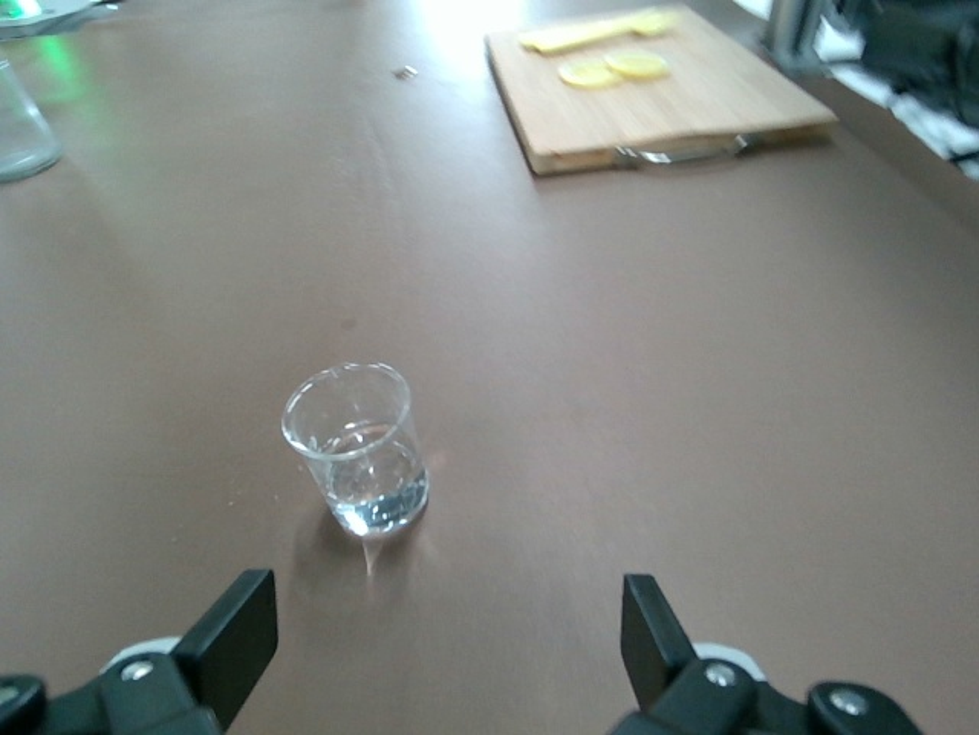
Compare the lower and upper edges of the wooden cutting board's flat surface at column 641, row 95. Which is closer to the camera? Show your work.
Normal (right, down, forward): x=-0.08, y=-0.70, z=-0.71
Result: the lower edge
